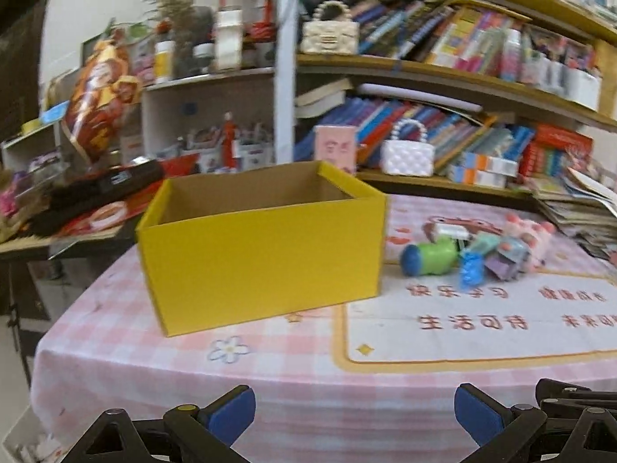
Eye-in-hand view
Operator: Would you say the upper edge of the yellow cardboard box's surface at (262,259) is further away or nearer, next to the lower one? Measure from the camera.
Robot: nearer
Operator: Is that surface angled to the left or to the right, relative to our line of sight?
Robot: right
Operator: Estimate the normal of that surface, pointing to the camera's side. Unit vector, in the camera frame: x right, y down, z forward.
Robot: x=0.27, y=0.37, z=-0.89
